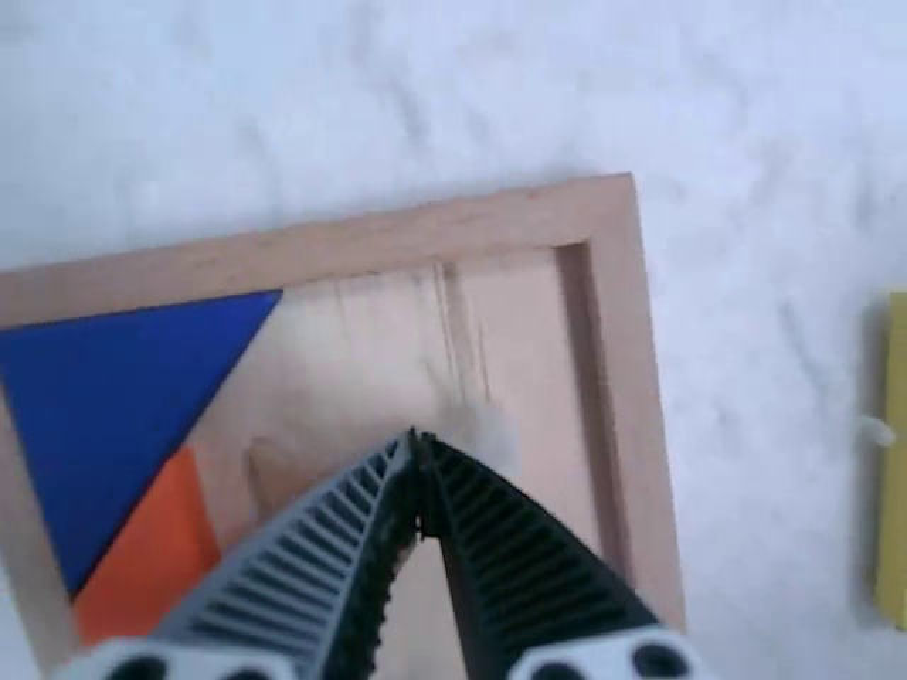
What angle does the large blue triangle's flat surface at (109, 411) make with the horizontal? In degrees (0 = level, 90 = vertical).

2°.

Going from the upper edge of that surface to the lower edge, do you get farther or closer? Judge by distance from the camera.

Farther.

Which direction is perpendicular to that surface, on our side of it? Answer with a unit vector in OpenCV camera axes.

(0.07, 0.15, -0.99)

